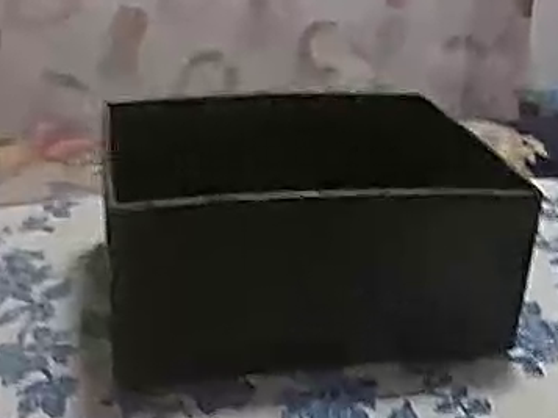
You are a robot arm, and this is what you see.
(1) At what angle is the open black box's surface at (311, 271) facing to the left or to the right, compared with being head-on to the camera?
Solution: right by 13°
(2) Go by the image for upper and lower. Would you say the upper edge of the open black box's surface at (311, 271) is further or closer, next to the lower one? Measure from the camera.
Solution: closer
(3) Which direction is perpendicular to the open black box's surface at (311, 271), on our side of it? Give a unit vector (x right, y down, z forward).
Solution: x=0.18, y=0.37, z=-0.91
